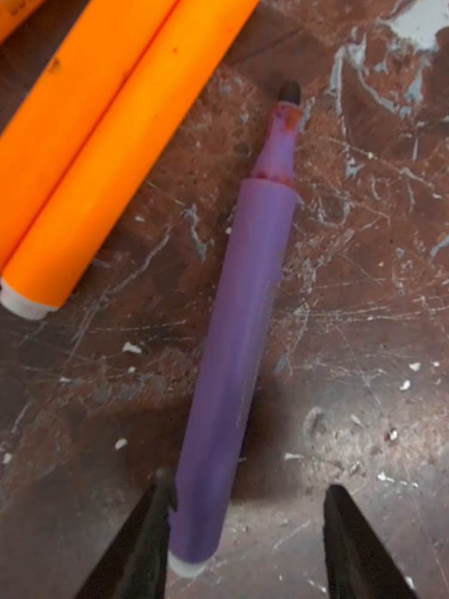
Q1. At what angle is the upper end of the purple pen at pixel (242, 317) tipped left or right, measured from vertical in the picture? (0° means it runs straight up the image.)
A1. 13° right

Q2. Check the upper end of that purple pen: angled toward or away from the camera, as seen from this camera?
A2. Toward

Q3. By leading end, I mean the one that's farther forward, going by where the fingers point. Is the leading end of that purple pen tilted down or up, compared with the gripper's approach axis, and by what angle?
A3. 67° up

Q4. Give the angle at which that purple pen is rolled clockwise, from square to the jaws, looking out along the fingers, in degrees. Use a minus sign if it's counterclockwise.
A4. 15

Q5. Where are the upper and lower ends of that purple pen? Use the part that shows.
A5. (294, 83) and (184, 575)

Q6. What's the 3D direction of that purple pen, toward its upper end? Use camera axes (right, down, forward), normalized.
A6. x=0.23, y=-0.97, z=-0.11

